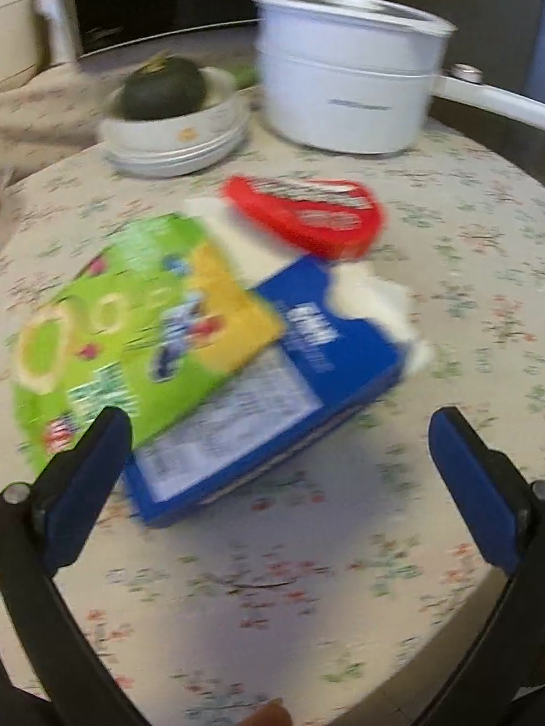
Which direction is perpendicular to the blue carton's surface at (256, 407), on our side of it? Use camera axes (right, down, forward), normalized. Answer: (-0.19, -0.35, -0.92)
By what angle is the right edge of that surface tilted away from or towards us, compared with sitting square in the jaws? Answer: Towards us by 11°.
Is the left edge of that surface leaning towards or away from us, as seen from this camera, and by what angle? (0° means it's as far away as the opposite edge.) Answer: Away from us by 13°.
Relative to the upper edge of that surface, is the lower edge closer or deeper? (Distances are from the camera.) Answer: Closer.
